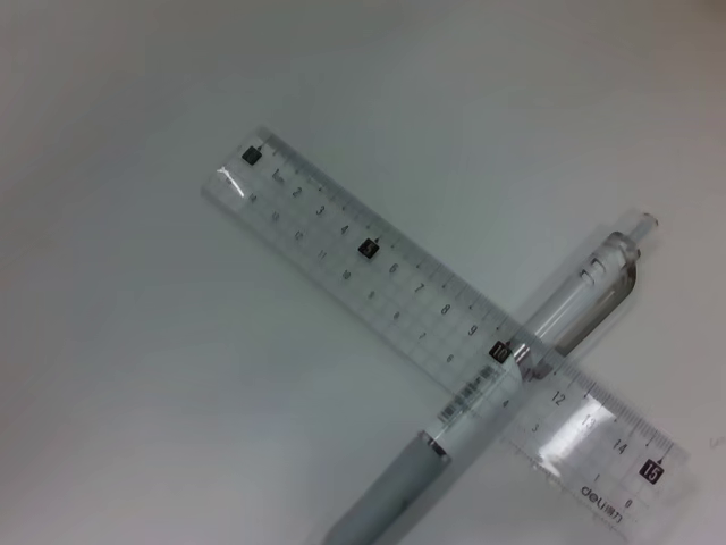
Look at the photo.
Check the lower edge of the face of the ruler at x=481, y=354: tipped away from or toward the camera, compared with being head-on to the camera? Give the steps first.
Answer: Normal (right, down, forward): (-0.10, -0.30, -0.95)
Result: toward
